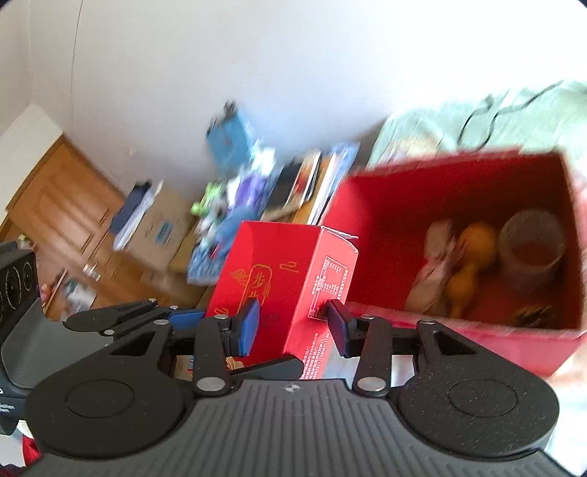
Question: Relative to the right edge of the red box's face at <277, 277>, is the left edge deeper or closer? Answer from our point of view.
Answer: Deeper.

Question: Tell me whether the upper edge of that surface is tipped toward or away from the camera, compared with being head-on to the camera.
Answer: Away from the camera.

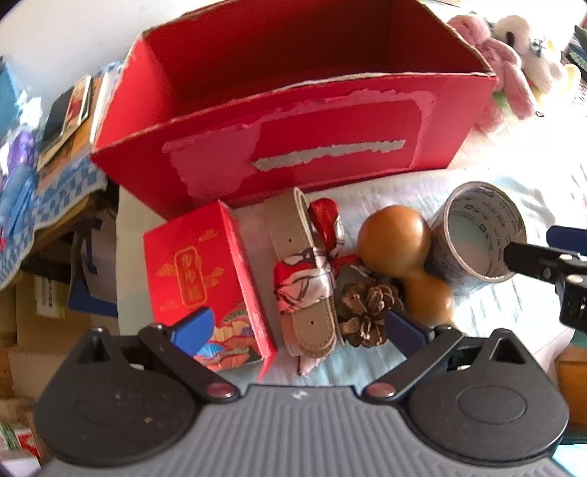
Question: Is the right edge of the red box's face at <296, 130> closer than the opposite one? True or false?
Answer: False.

